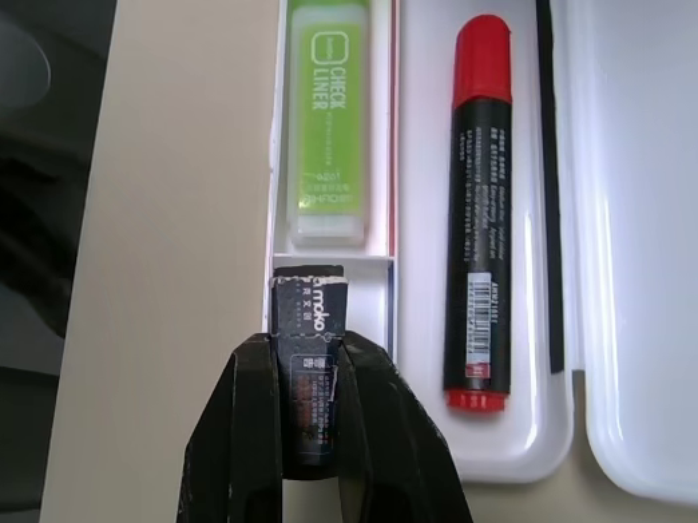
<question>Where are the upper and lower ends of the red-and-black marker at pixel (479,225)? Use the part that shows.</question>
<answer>(480,16) and (476,412)</answer>
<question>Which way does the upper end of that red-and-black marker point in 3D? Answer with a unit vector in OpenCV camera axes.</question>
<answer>x=0.04, y=-0.96, z=0.26</answer>
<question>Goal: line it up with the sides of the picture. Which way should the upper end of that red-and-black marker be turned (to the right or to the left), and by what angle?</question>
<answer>Turn it 1° left.</answer>
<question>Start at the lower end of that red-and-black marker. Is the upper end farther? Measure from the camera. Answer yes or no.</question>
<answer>Yes.</answer>
